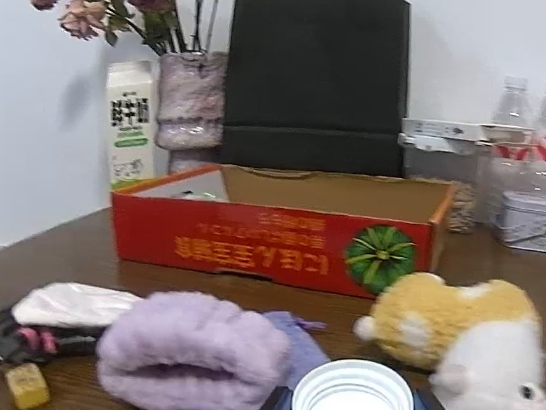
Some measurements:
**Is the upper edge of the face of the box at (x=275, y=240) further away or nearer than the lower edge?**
nearer

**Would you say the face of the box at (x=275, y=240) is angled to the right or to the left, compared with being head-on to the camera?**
left

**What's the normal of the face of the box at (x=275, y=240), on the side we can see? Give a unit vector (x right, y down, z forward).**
x=-0.42, y=0.23, z=-0.88

